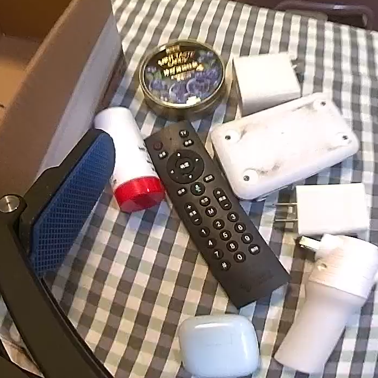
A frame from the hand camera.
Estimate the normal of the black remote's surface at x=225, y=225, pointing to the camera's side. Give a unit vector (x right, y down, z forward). x=-0.16, y=-0.30, z=-0.94
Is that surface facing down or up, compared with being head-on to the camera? up
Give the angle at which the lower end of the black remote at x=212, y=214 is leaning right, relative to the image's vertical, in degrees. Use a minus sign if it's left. 30
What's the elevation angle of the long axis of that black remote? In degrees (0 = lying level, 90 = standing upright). 1 degree
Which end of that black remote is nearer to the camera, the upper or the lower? the lower end
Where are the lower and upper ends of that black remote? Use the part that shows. x=265, y=297 and x=165, y=127
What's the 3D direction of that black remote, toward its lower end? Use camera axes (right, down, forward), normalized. x=0.42, y=0.84, z=-0.35
